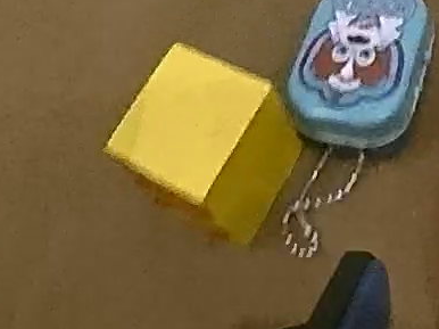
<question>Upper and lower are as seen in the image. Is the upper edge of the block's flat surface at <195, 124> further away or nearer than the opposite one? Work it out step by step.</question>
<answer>Normal (right, down, forward): (-0.33, -0.42, -0.84)
Result: Further away.</answer>
